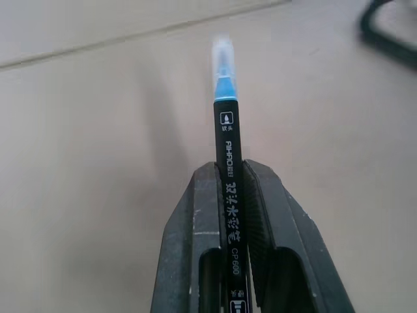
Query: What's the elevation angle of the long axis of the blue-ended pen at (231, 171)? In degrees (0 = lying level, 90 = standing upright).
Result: 14 degrees.
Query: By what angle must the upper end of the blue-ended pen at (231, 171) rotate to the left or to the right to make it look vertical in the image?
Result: Turn it 4 degrees right.
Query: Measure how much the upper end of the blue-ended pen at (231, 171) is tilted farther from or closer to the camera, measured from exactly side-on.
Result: 17 degrees farther.
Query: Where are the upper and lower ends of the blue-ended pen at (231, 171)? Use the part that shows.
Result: (221, 38) and (241, 312)
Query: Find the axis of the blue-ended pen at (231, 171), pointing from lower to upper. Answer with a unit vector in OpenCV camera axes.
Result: (-0.05, -0.95, 0.30)
